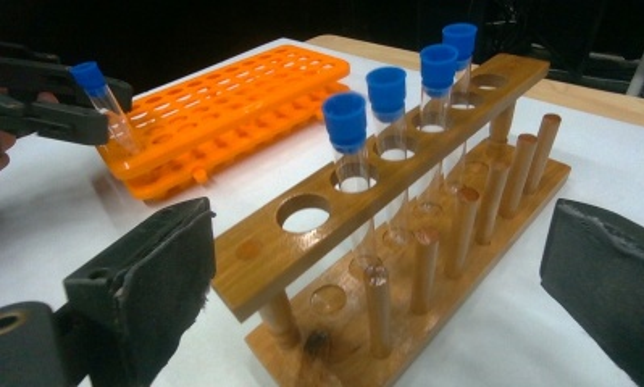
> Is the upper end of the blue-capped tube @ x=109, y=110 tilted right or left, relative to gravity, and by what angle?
0°.
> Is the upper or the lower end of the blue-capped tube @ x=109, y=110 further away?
The lower end.
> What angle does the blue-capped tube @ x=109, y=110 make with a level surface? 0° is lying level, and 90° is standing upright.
81°.
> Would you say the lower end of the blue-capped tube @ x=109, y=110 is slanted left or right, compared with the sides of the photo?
Right.
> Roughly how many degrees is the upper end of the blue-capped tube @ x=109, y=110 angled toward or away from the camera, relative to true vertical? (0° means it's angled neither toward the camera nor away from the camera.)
Toward the camera by 9°.
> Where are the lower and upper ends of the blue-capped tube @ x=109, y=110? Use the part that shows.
x=134, y=152 and x=81, y=63
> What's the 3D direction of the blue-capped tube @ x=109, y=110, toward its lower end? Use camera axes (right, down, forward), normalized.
x=0.05, y=0.67, z=0.74
